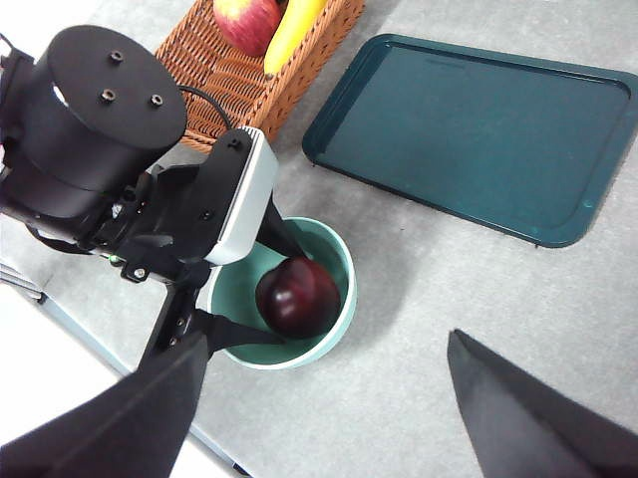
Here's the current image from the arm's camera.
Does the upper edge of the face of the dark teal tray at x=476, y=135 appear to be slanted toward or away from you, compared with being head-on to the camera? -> Away from me
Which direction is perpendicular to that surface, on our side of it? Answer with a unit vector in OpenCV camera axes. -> (-0.37, -0.42, -0.83)
